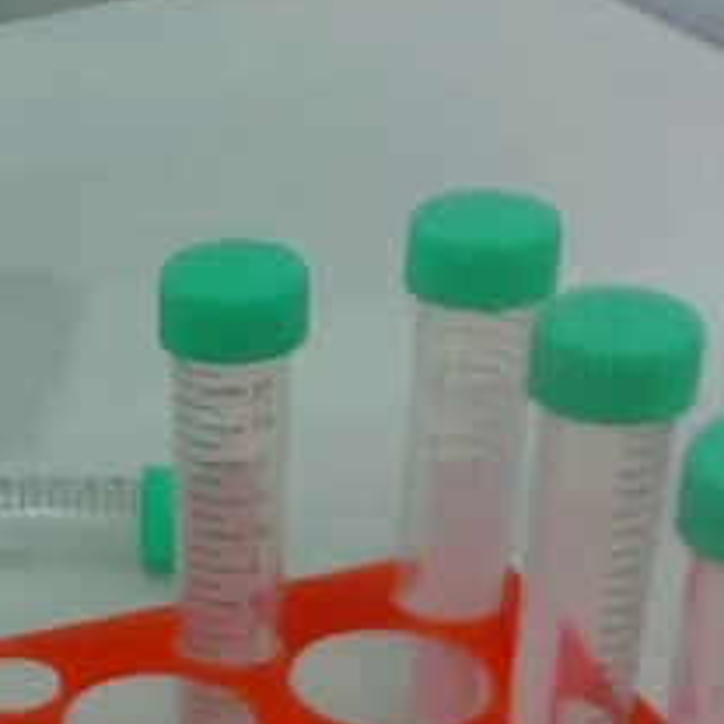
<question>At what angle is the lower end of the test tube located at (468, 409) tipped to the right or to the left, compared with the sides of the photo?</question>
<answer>7° left</answer>
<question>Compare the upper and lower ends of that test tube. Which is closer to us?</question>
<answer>upper</answer>
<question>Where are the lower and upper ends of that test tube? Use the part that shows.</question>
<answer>(443, 620) and (493, 193)</answer>
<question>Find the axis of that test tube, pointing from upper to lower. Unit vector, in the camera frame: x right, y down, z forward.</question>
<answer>x=-0.05, y=0.85, z=0.53</answer>
